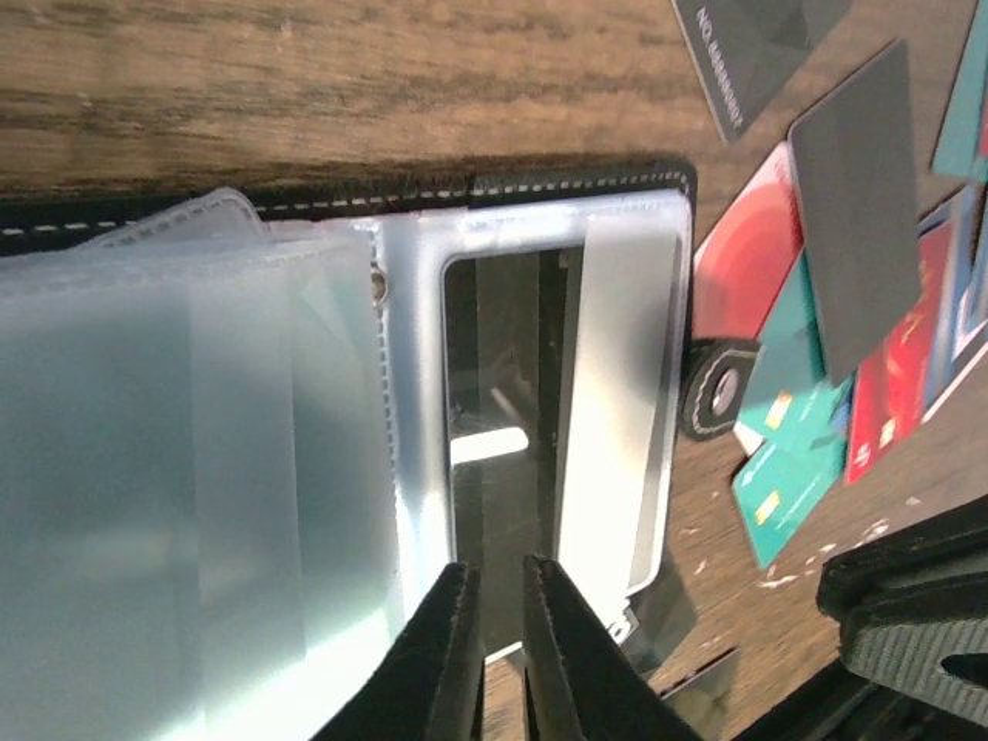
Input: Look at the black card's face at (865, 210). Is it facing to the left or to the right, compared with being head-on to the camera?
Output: right
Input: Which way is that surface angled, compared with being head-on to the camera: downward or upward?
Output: down
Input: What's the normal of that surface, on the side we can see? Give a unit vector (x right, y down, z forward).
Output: (0.53, 0.25, -0.81)
